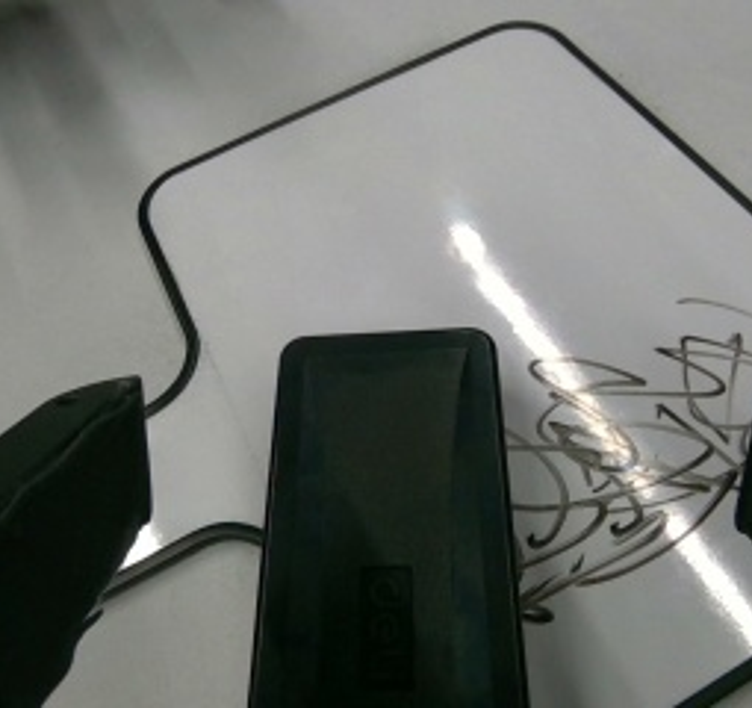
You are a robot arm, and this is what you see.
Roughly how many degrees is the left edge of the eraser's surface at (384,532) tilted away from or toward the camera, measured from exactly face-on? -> 6° away from the camera
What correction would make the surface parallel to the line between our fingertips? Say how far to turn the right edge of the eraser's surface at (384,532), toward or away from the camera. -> turn it 7° away from the camera
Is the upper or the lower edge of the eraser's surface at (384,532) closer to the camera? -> the lower edge
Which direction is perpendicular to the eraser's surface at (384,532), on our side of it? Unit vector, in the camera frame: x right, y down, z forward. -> (-0.11, -0.47, -0.87)
